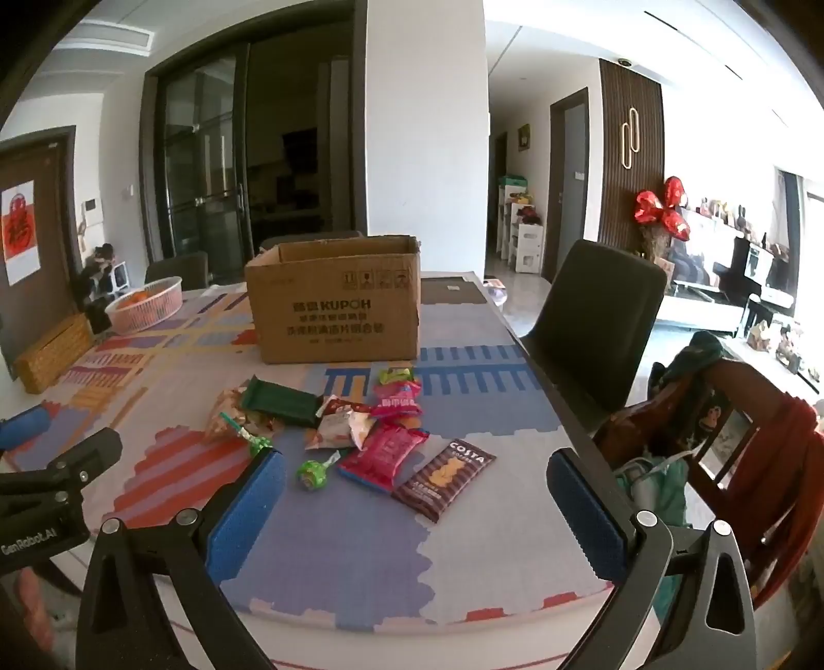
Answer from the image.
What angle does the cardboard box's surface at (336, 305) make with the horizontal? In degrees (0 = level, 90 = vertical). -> 88°
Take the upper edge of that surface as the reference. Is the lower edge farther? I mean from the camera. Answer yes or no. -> yes
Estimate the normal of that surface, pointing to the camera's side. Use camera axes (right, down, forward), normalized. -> [0.03, 0.48, -0.88]
